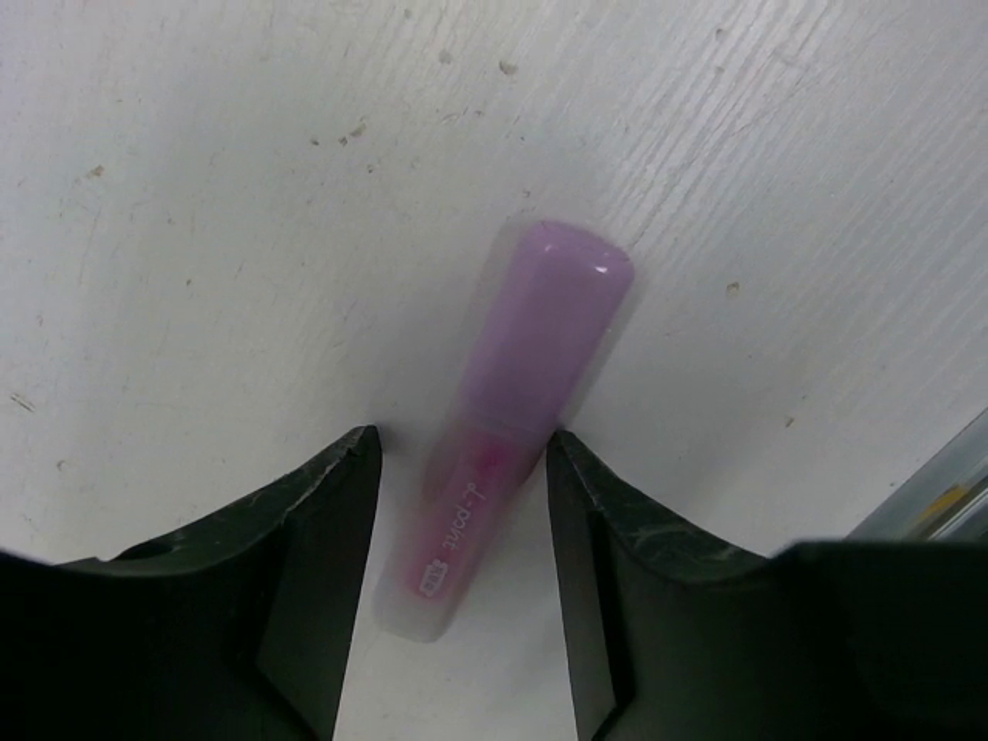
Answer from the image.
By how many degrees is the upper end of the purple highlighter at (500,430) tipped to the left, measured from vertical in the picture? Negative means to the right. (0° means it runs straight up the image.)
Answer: -25
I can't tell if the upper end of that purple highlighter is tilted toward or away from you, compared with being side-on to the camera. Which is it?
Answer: toward
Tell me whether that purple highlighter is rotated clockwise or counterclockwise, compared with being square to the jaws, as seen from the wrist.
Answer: CW
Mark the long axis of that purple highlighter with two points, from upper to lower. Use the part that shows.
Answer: (593,234) and (402,635)
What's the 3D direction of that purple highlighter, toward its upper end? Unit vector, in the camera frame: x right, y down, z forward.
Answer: x=0.38, y=-0.84, z=-0.39
